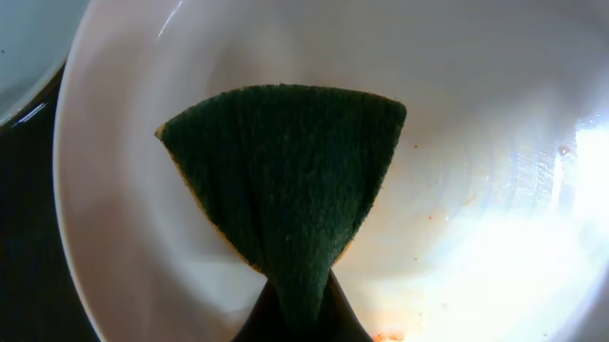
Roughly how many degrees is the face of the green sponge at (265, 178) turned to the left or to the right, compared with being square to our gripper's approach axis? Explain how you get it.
Normal (right, down, forward): [-0.01, 0.04, -1.00]
Fingers: [0.01, -0.44, 0.90]
Result: 0 deg
